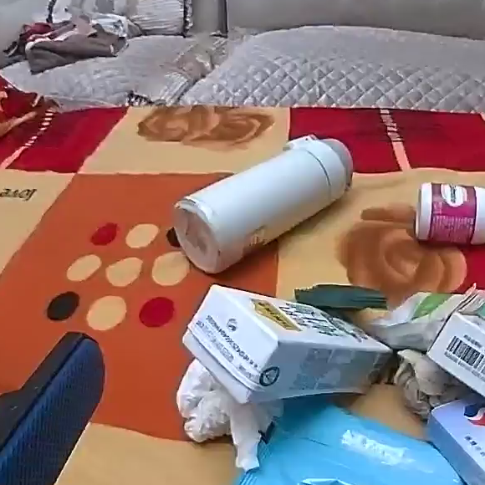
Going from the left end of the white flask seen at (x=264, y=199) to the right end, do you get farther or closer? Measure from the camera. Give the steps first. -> Ends: right (x=347, y=149); left (x=182, y=250)
Axis, left to right (right, down, forward): x=0.72, y=-0.47, z=0.51
Result: farther
